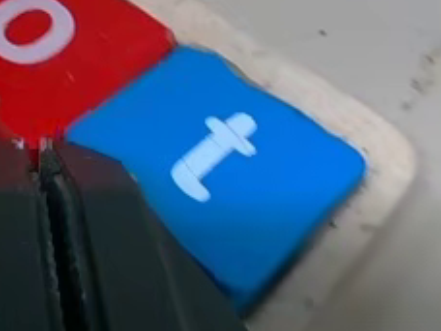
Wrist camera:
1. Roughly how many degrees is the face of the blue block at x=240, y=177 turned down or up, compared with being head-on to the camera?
up by 25 deg
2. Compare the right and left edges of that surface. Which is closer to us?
left
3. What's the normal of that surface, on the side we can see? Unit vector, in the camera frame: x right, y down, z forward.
x=0.38, y=-0.40, z=-0.83
